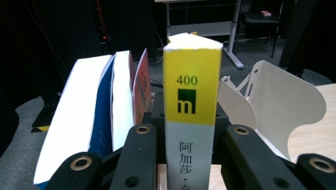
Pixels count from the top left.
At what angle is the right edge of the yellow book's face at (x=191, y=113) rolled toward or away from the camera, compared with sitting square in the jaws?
toward the camera by 7°

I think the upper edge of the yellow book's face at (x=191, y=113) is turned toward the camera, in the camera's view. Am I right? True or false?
true

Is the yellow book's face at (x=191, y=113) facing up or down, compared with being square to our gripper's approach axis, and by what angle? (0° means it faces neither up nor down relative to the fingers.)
down by 4°

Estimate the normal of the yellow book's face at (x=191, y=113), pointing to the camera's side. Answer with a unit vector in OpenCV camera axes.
x=-0.11, y=0.37, z=-0.92

